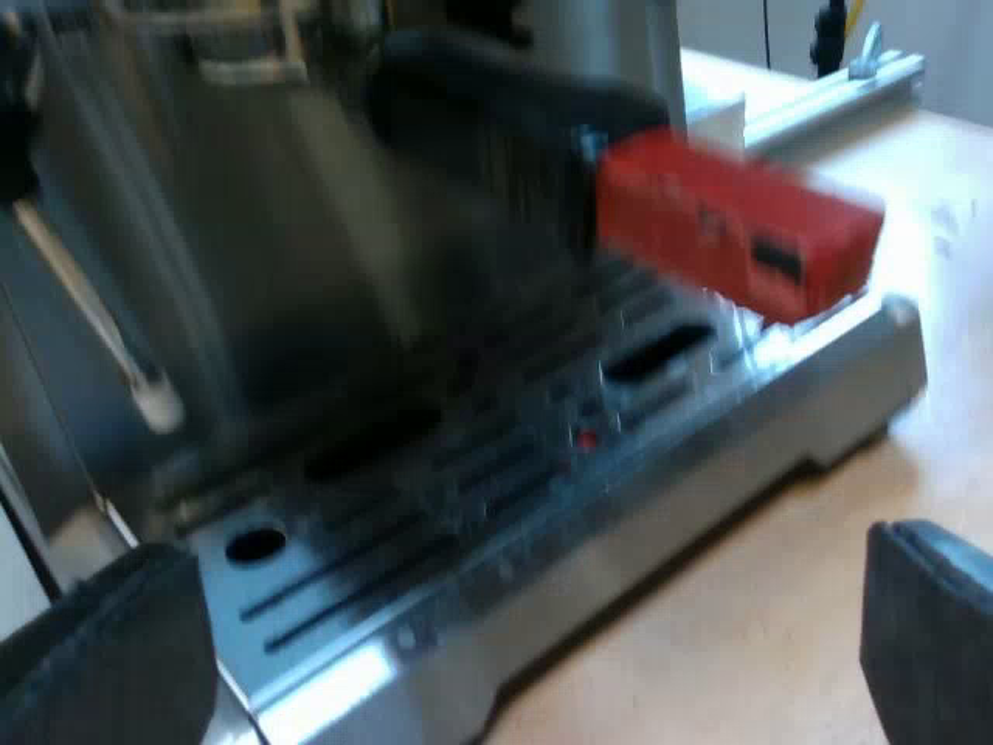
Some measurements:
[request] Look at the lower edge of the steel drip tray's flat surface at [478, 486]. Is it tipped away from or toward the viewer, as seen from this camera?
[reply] toward
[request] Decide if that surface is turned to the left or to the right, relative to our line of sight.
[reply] left
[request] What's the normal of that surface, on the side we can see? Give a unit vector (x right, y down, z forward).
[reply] x=-0.08, y=-0.82, z=-0.57
